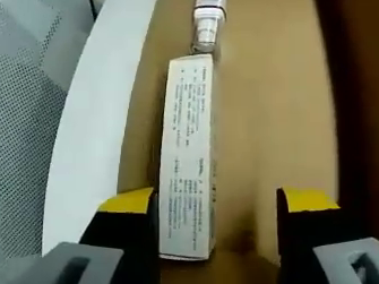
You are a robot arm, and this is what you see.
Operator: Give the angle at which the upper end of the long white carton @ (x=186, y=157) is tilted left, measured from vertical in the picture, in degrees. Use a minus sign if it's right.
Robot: -1
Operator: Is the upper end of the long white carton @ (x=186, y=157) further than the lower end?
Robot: yes
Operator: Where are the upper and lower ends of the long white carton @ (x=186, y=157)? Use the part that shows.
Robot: (x=190, y=53) and (x=186, y=259)
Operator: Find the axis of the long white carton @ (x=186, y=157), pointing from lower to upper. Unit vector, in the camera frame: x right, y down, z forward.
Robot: [0.03, -0.98, 0.20]
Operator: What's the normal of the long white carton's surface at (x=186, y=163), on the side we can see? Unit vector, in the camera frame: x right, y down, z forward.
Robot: [-0.23, -0.20, -0.95]
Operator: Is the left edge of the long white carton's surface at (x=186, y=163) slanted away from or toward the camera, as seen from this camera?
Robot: away
